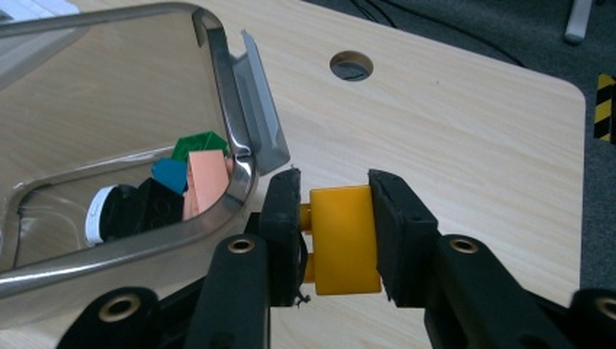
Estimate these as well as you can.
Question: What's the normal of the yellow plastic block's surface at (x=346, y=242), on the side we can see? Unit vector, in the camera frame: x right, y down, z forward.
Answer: [-0.03, -0.18, -0.98]

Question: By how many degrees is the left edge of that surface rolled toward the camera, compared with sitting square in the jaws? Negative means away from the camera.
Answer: -3

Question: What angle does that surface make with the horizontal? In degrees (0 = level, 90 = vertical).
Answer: 18 degrees.

